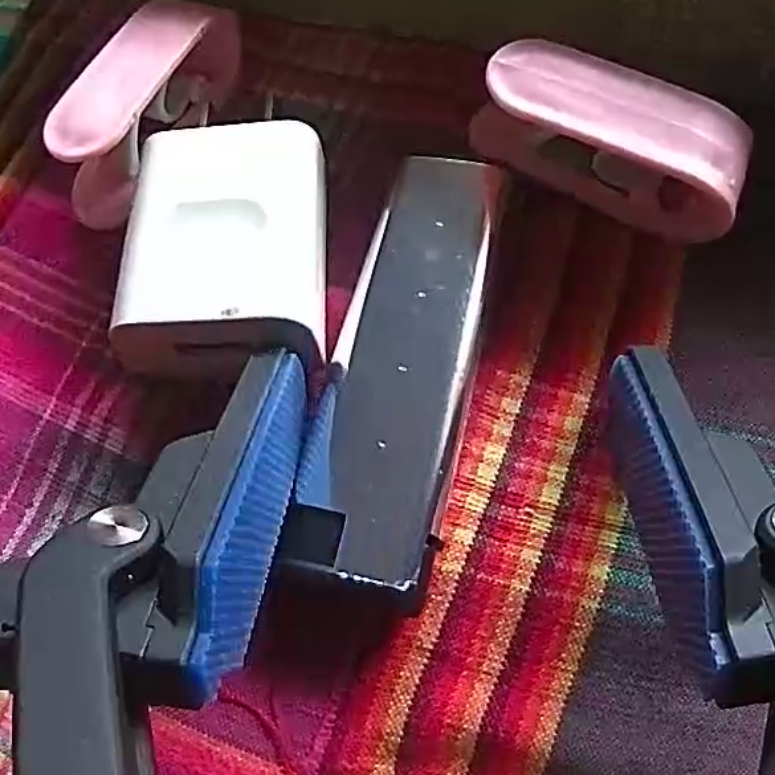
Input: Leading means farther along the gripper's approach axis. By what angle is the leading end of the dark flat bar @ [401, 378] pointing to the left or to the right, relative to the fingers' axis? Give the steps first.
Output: Ends: upper [448, 154]; lower [354, 600]
Axis, lower to upper (right, down, forward): x=0.20, y=-0.90, z=0.39
Fingers: x=0.07, y=-0.51, z=0.86
Result: 11 degrees to the right
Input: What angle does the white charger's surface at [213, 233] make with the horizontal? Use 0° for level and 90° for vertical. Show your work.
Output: Normal (right, down, forward): x=-0.08, y=-0.40, z=-0.92
Up: x=-0.10, y=-0.37, z=-0.92
Result: 2 degrees
